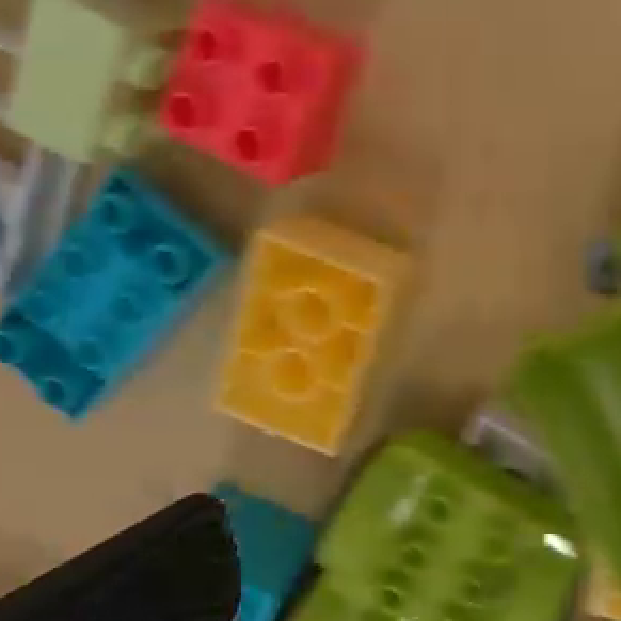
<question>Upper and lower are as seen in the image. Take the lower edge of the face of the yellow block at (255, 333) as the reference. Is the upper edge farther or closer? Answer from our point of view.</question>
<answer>closer</answer>
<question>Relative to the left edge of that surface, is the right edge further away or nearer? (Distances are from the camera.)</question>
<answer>nearer</answer>
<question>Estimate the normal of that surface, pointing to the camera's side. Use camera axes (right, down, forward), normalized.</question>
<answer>(-0.40, 0.29, -0.87)</answer>
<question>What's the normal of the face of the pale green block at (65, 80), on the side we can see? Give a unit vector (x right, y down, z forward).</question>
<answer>(-0.46, 0.31, -0.83)</answer>
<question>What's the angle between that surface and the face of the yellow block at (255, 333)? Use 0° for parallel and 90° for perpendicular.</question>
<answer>5 degrees</answer>
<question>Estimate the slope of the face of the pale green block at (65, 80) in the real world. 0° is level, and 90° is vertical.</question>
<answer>3 degrees</answer>
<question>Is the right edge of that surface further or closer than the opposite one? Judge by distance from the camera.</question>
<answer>closer</answer>
